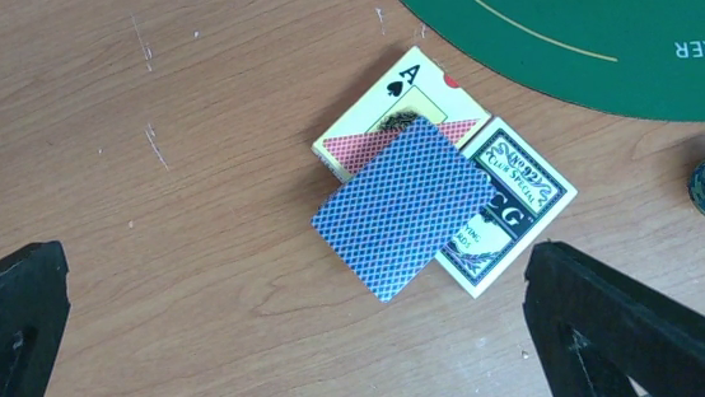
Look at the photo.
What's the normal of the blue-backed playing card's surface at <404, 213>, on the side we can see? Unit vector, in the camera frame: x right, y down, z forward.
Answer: [0.03, 0.00, -1.00]
